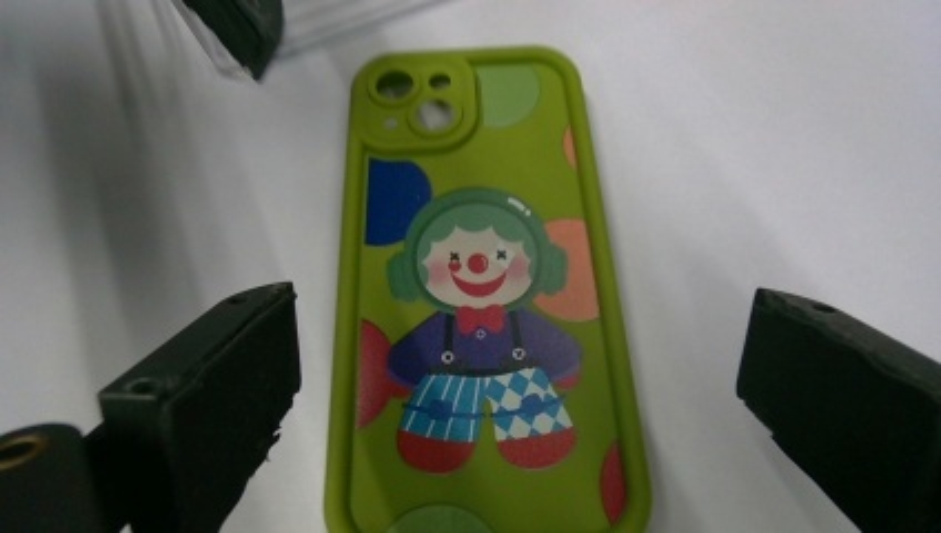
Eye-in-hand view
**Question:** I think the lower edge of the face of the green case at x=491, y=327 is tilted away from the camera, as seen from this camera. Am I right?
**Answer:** No

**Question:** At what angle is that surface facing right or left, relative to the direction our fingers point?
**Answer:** Left by 3 degrees

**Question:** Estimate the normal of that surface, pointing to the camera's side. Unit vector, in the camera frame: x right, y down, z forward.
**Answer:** [-0.03, -0.38, -0.92]

